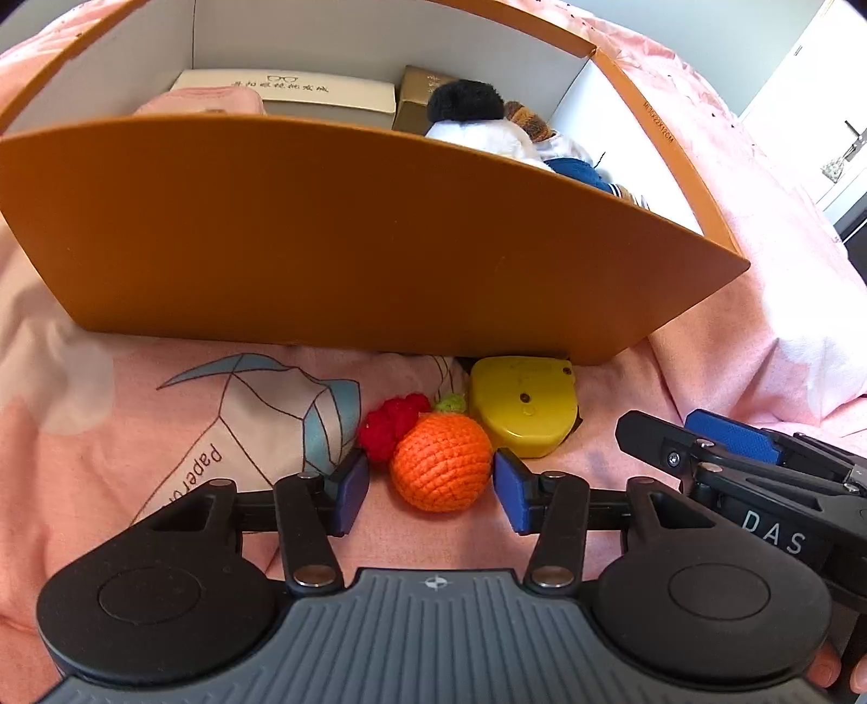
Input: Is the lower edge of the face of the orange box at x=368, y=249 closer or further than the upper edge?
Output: Further
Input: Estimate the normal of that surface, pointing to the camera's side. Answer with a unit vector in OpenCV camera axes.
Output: [0.06, 0.91, -0.41]
